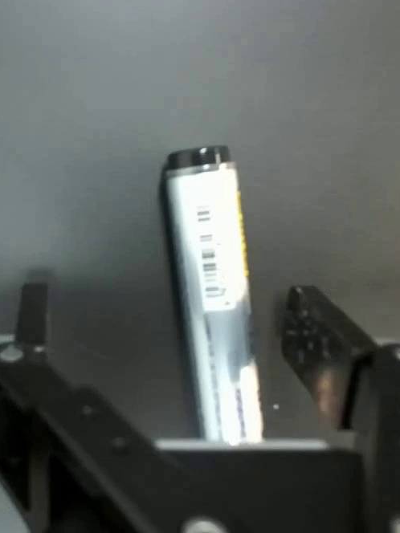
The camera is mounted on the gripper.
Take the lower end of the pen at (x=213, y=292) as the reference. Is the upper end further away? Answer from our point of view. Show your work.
Ends: upper (x=196, y=148); lower (x=231, y=443)
Axis, lower to upper (right, down, forward): [-0.11, -0.98, -0.13]
Result: nope

